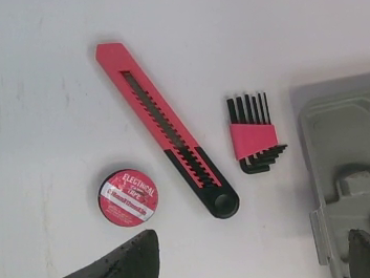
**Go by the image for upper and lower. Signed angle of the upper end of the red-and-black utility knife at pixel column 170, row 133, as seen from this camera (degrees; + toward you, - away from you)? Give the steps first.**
Ends: upper column 102, row 42; lower column 232, row 215
Axis, lower to upper (right, down, forward): (-0.59, -0.79, 0.17)
Result: -12

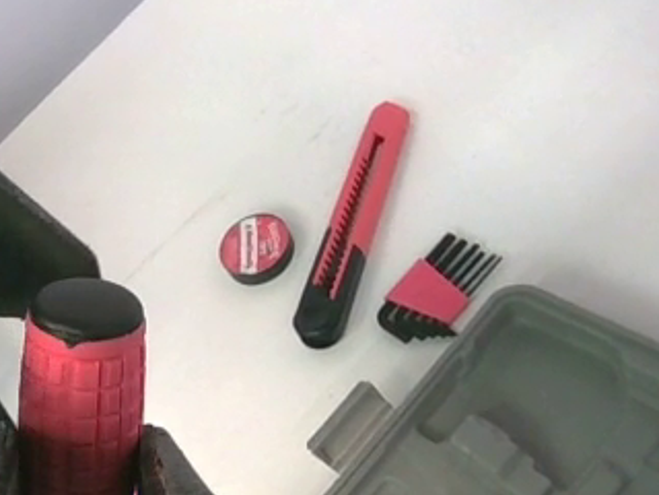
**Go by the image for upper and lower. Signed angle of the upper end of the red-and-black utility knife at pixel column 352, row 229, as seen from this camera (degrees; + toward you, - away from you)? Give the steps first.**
Ends: upper column 394, row 103; lower column 312, row 347
Axis, lower to upper (right, down, forward): (0.26, -0.80, 0.54)
Result: -35

